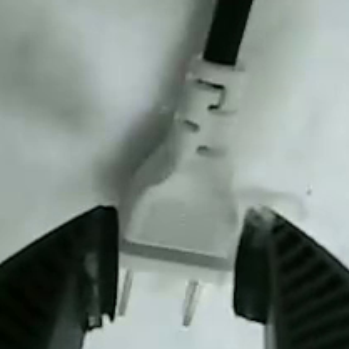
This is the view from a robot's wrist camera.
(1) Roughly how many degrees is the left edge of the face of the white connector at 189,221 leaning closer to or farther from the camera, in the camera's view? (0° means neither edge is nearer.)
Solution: closer by 3 degrees
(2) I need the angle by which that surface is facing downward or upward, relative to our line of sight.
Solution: down by 22 degrees
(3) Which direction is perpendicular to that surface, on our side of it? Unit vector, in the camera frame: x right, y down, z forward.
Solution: (0.03, 0.32, -0.95)
